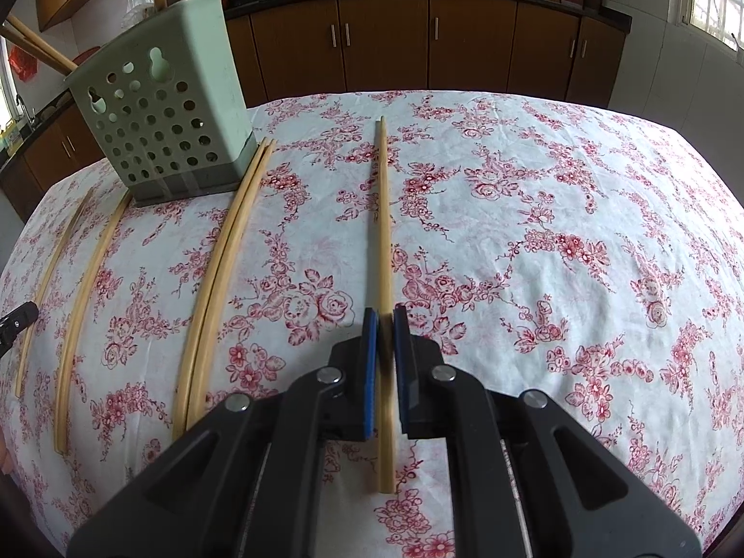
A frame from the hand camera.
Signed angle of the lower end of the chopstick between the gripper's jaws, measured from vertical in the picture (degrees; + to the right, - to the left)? 1
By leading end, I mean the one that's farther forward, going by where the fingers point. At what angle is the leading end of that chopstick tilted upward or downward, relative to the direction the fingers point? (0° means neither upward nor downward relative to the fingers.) 36 deg upward
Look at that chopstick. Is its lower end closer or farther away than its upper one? Closer
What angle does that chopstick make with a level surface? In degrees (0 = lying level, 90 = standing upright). 0 deg
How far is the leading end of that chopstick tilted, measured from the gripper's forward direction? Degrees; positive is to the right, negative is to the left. -1
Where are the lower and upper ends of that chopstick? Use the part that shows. <387, 493> and <382, 116>
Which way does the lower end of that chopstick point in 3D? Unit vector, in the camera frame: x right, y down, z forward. x=-0.02, y=0.84, z=-0.54
